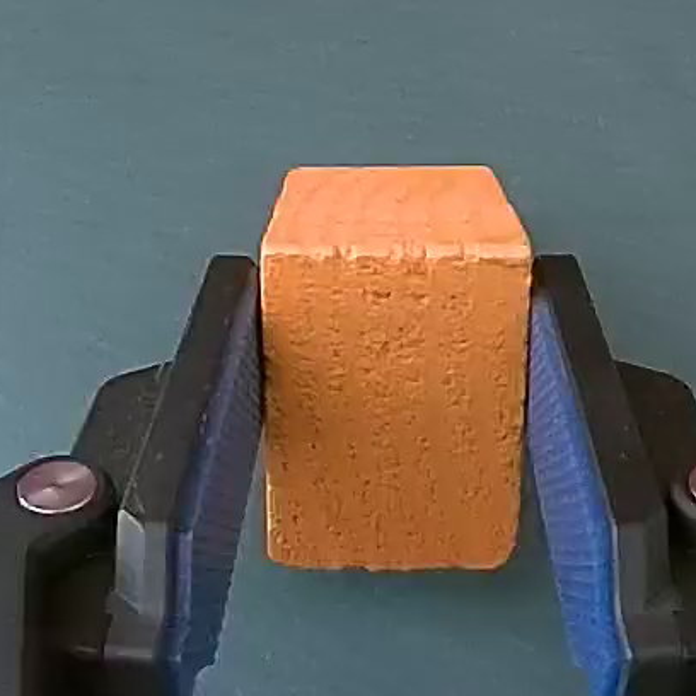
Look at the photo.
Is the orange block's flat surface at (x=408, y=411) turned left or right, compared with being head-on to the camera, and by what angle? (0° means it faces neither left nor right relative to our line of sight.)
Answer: 1° left
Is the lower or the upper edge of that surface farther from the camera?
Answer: lower
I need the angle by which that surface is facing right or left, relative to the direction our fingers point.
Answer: 2° left
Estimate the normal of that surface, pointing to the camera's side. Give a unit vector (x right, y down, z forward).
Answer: x=-0.07, y=0.38, z=-0.92
